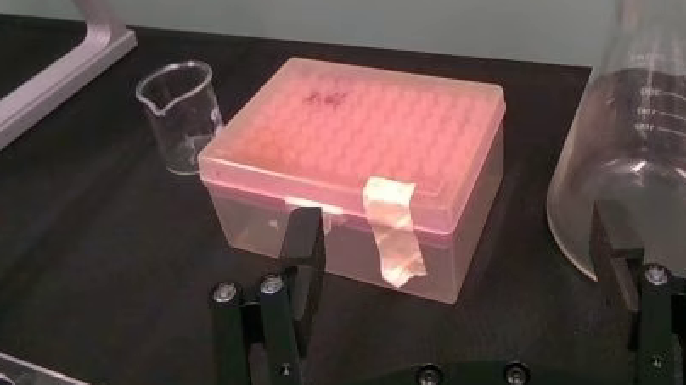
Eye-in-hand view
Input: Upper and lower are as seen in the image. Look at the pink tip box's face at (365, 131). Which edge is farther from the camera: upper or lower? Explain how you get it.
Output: Normal (right, down, forward): [-0.18, -0.68, -0.71]
Result: Upper
